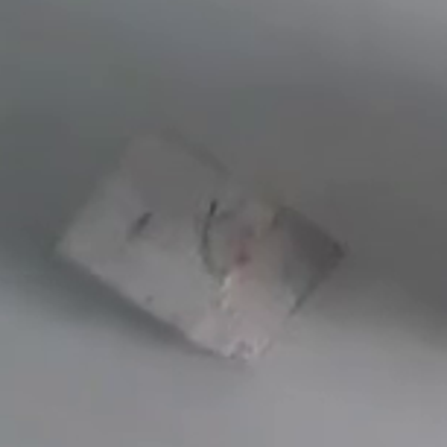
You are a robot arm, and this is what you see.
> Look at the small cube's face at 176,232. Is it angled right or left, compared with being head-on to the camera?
Left
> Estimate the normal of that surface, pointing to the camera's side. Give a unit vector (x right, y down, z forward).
[-0.38, -0.24, -0.89]
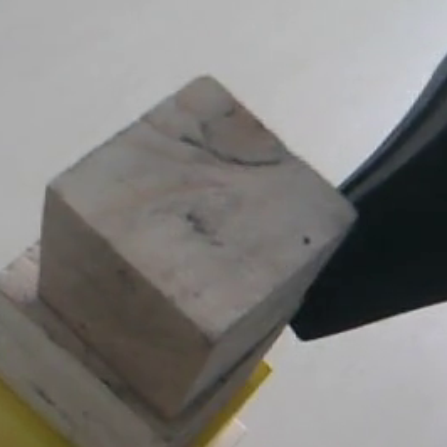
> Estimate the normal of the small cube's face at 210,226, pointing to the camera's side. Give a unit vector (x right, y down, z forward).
[0.25, -0.54, -0.80]
